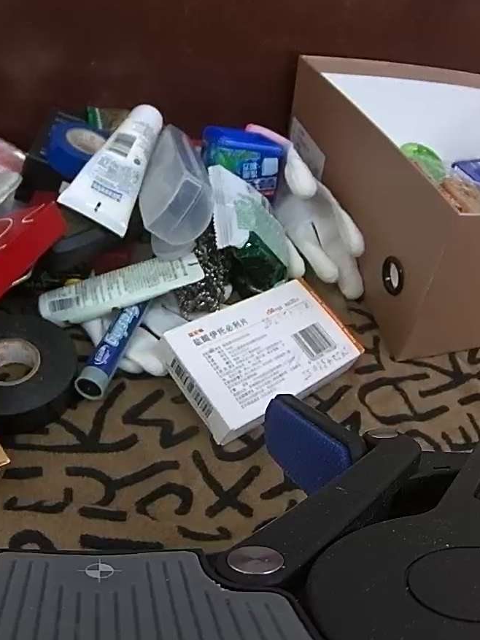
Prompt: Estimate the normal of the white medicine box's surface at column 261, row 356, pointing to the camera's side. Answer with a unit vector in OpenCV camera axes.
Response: (0.34, -0.61, -0.72)

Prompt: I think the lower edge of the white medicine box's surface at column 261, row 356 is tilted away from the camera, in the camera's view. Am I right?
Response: No.

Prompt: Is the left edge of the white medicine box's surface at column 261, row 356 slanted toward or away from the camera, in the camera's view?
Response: Toward.

